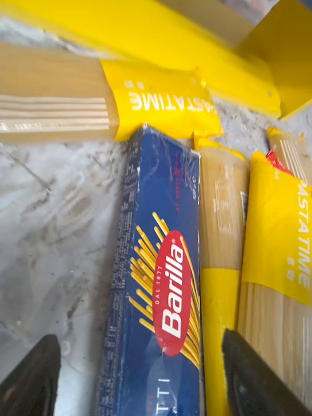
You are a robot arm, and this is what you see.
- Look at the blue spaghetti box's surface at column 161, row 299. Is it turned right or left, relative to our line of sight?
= right
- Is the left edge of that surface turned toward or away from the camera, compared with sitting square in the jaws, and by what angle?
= toward the camera by 23 degrees
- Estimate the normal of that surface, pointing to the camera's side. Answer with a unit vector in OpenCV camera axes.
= x=0.45, y=-0.32, z=-0.84
